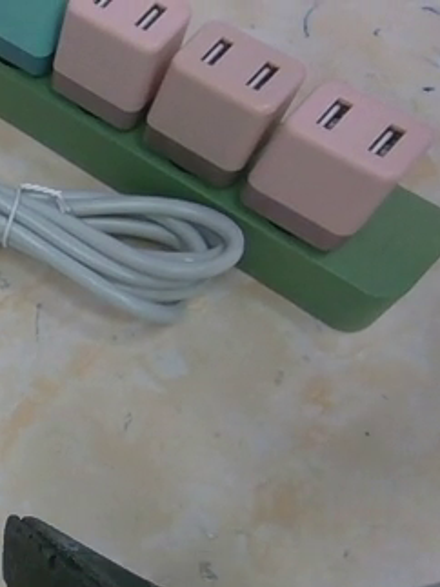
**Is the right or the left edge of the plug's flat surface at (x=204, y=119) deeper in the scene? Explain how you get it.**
Normal (right, down, forward): (-0.53, 0.65, -0.55)
Result: Left

